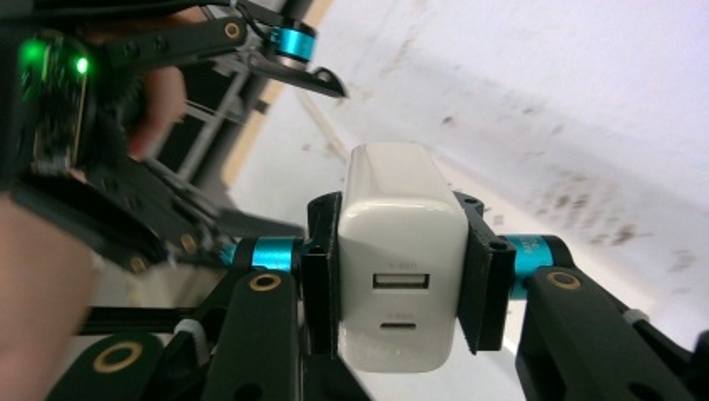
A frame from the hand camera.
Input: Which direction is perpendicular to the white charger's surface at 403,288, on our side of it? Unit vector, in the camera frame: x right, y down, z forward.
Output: [0.01, 0.34, -0.94]
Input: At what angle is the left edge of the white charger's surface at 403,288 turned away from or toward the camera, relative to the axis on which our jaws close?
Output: 0°.
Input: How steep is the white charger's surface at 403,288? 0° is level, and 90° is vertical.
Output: 53°.
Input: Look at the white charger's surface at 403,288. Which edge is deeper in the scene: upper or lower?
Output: Lower.
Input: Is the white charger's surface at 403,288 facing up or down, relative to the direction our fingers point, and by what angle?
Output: 2° down.
